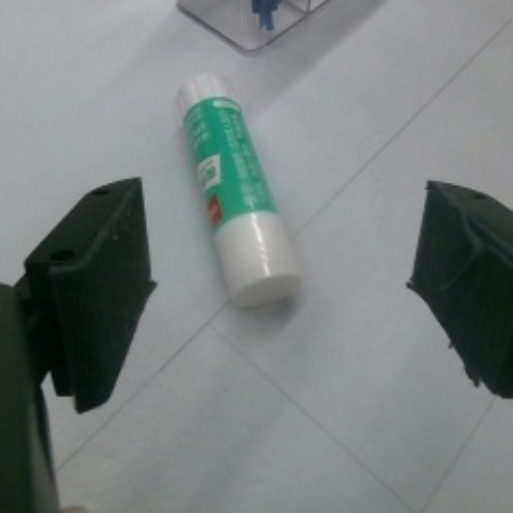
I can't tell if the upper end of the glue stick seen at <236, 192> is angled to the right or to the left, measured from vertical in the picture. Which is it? left
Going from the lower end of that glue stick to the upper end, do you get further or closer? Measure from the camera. further
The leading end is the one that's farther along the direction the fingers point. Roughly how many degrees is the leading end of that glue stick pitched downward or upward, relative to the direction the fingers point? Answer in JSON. {"direction": "up", "degrees": 47}
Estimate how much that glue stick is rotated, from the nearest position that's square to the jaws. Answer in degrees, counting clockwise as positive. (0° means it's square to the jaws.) -22
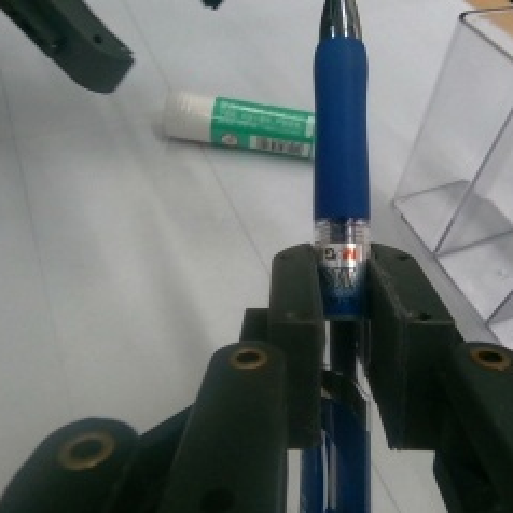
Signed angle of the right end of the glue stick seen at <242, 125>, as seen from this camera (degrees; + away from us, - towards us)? -7
